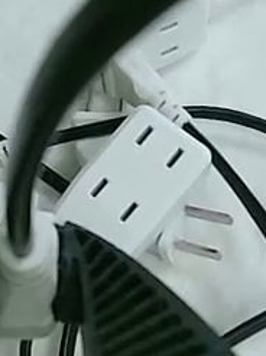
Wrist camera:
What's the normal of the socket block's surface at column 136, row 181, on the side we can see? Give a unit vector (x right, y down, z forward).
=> x=-0.06, y=-0.25, z=-0.97
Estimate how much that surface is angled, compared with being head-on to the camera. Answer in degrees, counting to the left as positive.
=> 3
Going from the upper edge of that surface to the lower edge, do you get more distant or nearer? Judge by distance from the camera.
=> Nearer
